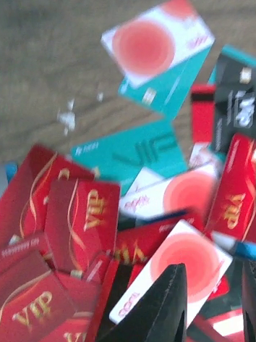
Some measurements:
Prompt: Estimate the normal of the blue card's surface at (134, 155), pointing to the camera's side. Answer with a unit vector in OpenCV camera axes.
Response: [-0.13, -0.13, -0.98]

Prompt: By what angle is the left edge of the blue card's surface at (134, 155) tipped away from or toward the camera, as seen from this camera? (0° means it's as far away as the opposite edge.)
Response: away by 6°

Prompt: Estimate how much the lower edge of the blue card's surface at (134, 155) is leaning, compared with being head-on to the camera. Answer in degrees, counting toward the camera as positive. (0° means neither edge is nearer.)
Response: 11

